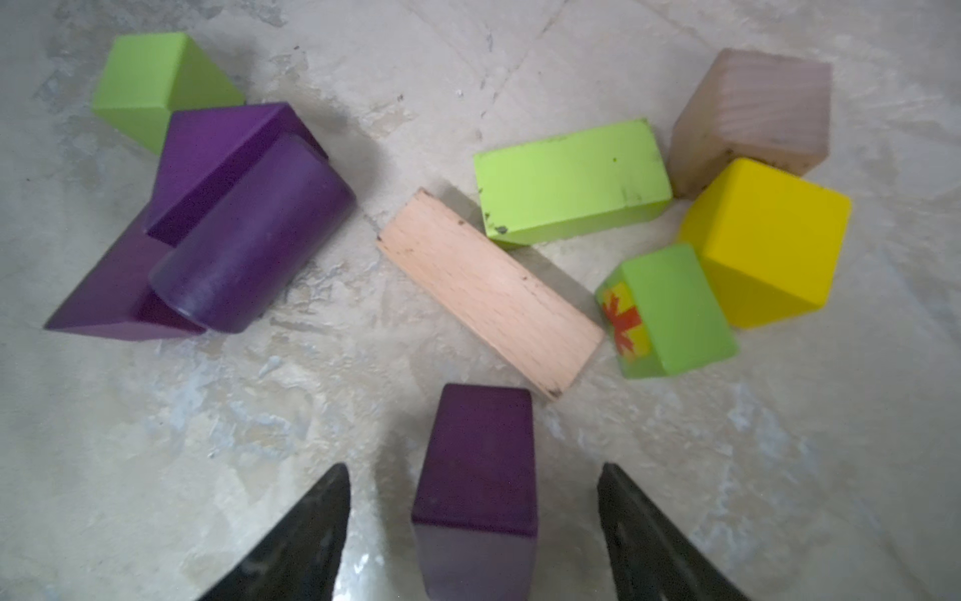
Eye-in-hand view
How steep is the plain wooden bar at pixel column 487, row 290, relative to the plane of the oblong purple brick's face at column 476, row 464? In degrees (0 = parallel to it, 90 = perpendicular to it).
26°
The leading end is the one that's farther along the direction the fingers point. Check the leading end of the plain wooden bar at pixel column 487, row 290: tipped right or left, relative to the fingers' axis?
Left
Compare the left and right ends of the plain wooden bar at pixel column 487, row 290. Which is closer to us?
The right end
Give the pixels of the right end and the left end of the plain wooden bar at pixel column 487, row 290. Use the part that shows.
column 581, row 370 and column 395, row 211
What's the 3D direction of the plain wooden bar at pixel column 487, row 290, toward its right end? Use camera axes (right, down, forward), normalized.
(0.76, 0.61, -0.21)
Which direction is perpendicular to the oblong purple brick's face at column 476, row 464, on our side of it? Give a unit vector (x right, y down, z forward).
(-0.02, -0.85, -0.52)
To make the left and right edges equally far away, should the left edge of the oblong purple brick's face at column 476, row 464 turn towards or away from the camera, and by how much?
Turn it towards the camera by 2°
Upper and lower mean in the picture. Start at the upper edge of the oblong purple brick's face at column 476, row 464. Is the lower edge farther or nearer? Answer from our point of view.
Nearer
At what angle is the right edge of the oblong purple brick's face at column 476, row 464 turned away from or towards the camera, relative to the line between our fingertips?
Towards the camera by 2°
